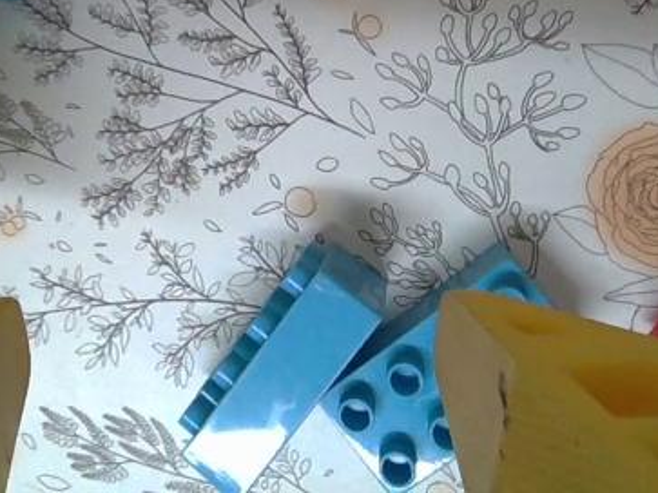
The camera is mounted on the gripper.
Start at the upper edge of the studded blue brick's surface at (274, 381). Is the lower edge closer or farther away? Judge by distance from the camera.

Farther away.

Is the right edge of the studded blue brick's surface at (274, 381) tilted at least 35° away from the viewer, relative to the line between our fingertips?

No.

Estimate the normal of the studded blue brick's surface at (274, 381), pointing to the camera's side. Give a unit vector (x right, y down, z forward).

(-0.11, 0.23, -0.97)

